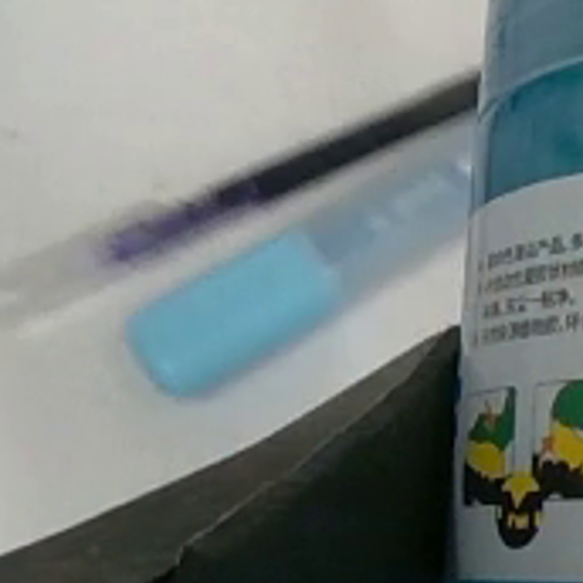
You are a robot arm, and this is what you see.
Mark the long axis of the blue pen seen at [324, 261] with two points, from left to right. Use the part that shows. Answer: [146, 373] and [487, 159]
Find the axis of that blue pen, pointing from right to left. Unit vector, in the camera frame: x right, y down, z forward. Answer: (-0.83, 0.55, -0.04)
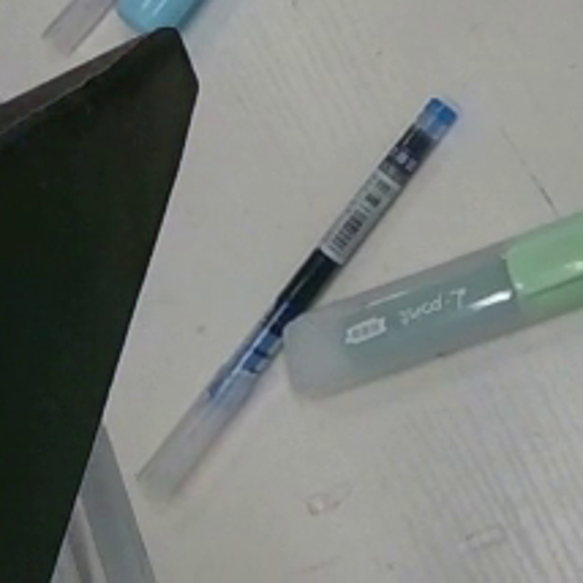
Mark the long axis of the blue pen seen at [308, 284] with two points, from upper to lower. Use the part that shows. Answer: [446, 103] and [149, 491]
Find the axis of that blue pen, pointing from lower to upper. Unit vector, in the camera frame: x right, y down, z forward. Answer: (0.60, -0.77, -0.23)
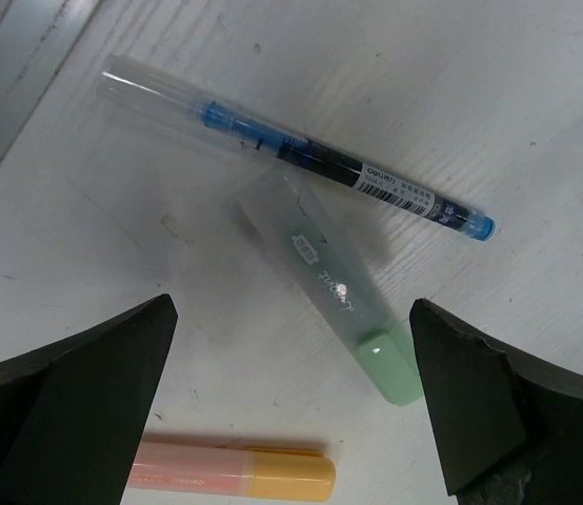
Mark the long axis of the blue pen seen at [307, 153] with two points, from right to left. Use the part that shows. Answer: [493, 232] and [104, 68]
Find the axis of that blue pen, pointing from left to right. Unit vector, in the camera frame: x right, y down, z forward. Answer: (0.93, 0.34, 0.16)
